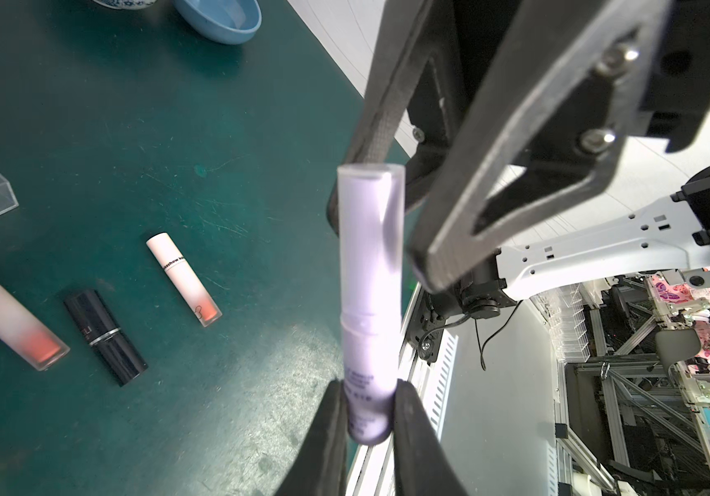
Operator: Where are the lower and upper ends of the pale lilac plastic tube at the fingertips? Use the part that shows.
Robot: (369, 445) and (370, 164)
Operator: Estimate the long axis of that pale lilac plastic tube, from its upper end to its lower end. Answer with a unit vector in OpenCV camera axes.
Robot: [0.01, 0.96, 0.28]
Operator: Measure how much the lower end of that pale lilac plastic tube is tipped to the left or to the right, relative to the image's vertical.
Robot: 0 degrees
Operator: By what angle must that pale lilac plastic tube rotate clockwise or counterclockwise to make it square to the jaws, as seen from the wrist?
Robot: turn it counterclockwise by 1 degree
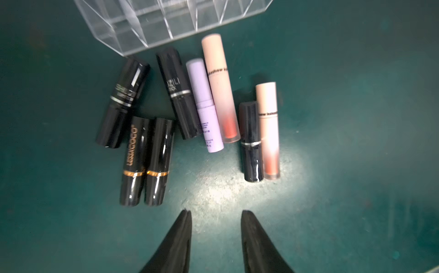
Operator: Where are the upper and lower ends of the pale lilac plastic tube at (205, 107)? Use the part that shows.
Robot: (194, 58) and (215, 151)
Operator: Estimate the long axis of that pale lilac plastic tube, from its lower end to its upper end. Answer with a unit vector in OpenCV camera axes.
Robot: [-0.23, -0.96, -0.13]
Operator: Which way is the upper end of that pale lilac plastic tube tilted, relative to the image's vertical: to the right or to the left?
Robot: to the left
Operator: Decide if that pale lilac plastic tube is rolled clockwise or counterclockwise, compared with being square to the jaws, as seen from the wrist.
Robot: counterclockwise
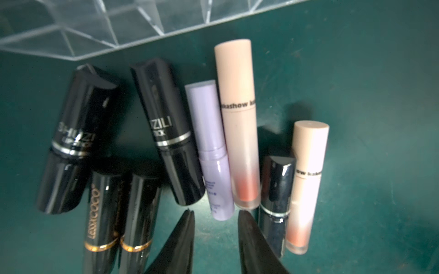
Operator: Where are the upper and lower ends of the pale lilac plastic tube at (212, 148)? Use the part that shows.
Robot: (200, 82) and (224, 220)
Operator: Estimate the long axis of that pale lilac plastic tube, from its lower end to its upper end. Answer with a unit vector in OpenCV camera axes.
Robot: [-0.16, -0.94, -0.29]
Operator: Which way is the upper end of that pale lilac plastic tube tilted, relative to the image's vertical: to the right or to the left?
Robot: to the left
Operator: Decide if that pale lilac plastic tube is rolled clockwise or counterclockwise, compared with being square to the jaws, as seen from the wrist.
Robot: counterclockwise
